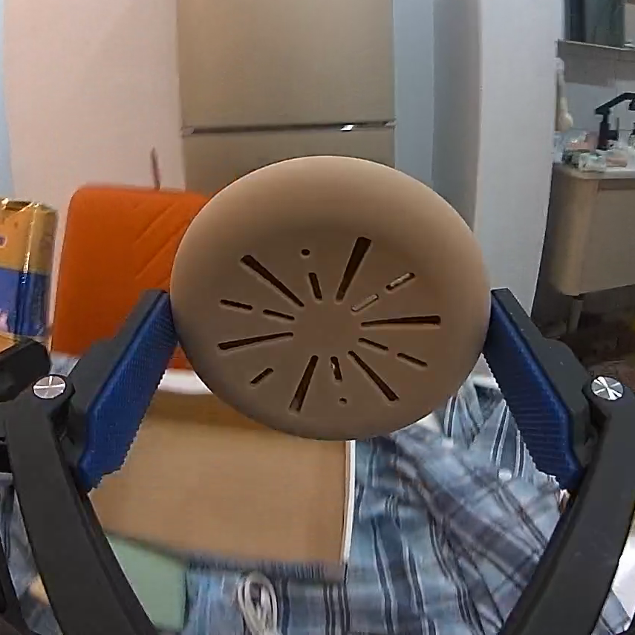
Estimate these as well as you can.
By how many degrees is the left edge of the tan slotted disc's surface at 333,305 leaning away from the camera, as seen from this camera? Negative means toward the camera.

4

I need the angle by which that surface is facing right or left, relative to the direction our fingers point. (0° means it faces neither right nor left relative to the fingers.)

4 degrees left

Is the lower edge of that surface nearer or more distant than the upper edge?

more distant

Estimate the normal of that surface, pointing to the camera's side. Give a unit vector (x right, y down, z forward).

(-0.09, 0.48, -0.87)

